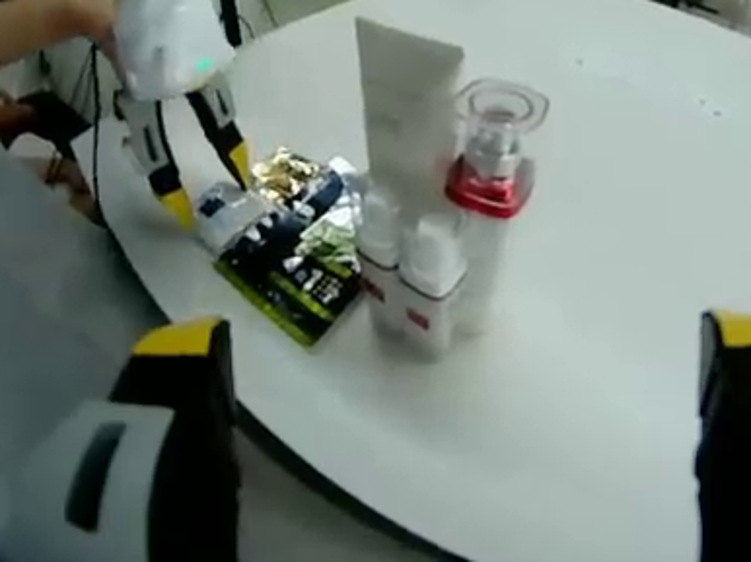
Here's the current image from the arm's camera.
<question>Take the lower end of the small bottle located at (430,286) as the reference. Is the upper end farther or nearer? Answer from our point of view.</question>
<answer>nearer</answer>
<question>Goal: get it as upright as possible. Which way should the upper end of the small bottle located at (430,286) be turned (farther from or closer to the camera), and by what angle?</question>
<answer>turn it 7 degrees closer to the camera</answer>
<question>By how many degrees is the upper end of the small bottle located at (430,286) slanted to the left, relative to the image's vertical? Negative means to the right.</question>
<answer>-2</answer>
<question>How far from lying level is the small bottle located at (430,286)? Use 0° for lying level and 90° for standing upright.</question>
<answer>83 degrees</answer>
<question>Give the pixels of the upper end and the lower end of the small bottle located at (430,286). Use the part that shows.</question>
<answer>(433,213) and (427,358)</answer>
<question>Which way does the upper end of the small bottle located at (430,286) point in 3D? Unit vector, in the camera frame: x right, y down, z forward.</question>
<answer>(-0.05, -0.65, -0.76)</answer>
